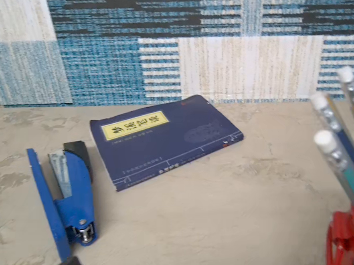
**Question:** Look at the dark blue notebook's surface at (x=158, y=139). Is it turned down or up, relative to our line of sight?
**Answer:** Up.

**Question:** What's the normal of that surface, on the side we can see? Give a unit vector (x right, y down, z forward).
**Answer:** x=-0.05, y=-0.81, z=-0.59

